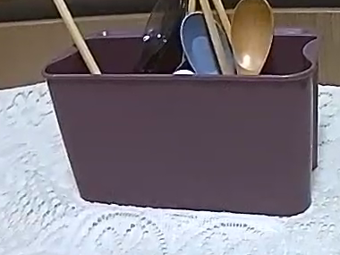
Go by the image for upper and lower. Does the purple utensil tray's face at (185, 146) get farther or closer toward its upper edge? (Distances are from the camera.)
closer

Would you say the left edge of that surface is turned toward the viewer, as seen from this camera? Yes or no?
no

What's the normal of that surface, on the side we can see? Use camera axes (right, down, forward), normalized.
x=-0.31, y=0.48, z=-0.82

